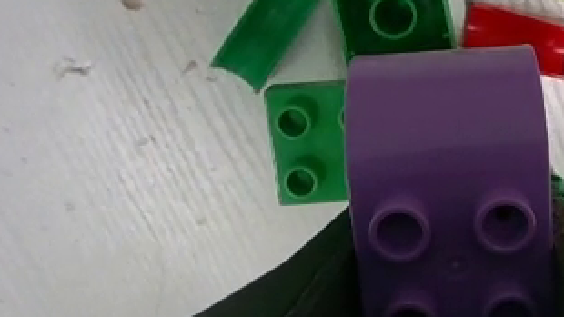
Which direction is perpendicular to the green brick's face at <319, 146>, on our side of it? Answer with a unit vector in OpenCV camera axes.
(-0.14, 0.21, -0.97)
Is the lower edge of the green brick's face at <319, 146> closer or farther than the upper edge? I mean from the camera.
Farther.
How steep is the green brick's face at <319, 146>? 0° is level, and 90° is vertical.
7°.
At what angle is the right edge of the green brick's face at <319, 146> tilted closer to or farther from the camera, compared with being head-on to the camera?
6° closer.
